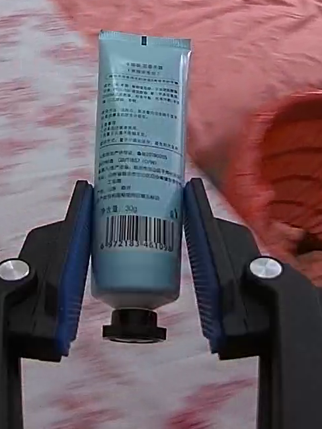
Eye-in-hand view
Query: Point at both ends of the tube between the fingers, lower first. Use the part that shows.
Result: [127, 342] and [148, 33]
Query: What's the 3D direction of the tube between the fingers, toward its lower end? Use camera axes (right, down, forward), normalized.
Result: [-0.03, 0.94, -0.34]
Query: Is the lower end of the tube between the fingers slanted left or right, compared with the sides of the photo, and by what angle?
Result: 4 degrees left
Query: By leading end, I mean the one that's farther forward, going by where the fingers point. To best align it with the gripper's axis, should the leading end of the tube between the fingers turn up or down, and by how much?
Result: Turn it 38 degrees down
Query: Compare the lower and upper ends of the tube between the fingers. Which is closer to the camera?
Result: The lower end
